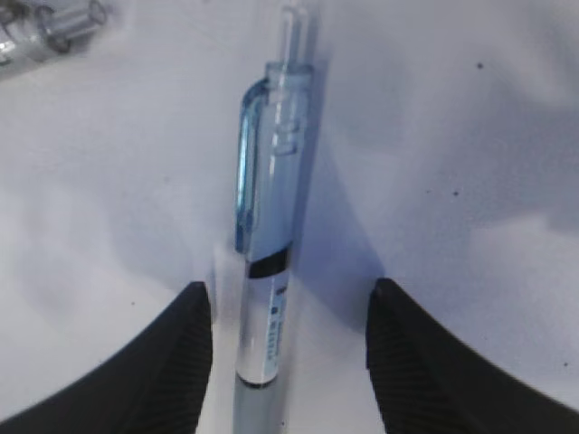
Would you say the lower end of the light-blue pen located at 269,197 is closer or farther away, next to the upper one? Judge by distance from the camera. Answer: farther away
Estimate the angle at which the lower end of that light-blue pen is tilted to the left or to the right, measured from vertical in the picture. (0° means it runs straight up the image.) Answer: left by 5 degrees
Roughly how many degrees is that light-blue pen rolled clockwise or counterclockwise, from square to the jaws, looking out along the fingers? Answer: CW by 5 degrees
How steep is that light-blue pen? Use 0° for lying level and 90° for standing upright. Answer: 5 degrees
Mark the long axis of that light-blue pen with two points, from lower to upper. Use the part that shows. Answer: 253,387 and 286,6
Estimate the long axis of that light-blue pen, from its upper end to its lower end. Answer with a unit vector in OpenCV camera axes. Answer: x=-0.10, y=0.95, z=0.30
